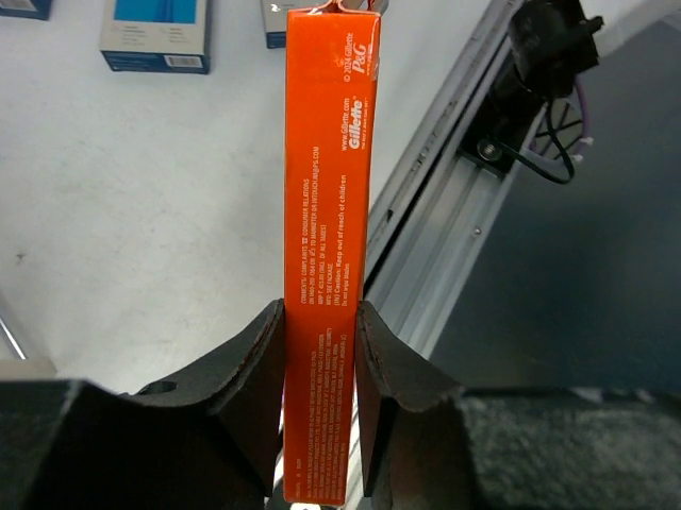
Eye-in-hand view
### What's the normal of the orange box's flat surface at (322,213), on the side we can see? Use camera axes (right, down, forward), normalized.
x=-0.04, y=0.32, z=-0.95

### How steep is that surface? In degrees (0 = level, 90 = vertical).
34 deg

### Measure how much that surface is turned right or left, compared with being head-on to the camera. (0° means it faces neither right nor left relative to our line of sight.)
5 deg left

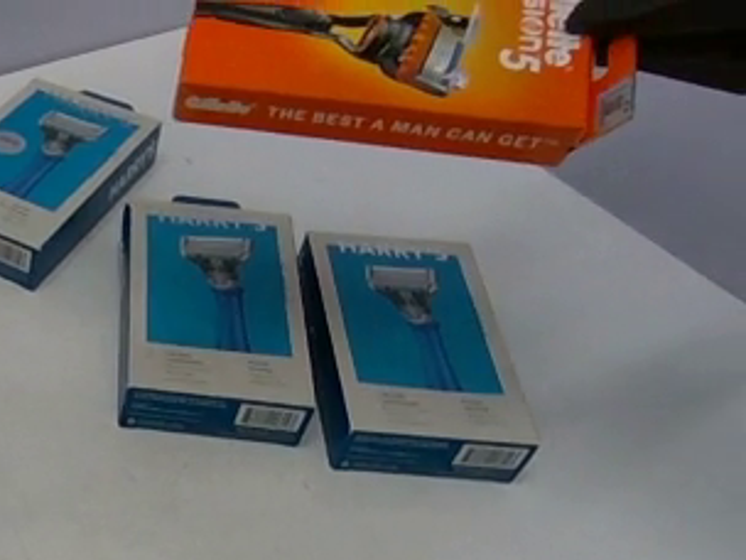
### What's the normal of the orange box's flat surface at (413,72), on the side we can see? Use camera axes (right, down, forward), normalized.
x=0.26, y=-0.57, z=-0.78

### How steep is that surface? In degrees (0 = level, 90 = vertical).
18 deg

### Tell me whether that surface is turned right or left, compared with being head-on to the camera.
right

